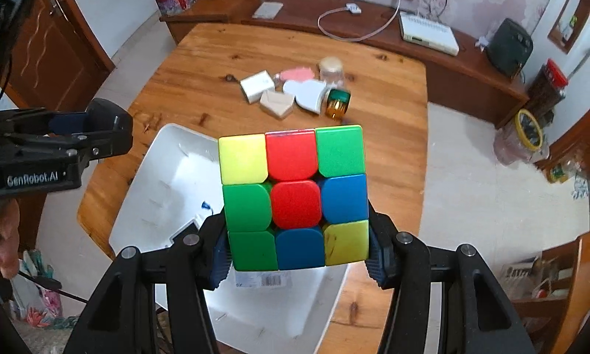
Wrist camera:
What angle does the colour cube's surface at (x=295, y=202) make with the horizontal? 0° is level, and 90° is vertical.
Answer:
23 degrees
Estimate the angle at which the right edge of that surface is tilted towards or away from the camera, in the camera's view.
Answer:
0 degrees
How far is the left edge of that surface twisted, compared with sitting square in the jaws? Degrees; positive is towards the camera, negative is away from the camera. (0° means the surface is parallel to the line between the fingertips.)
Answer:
1
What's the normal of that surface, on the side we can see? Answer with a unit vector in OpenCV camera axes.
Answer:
[0.00, 0.06, -1.00]
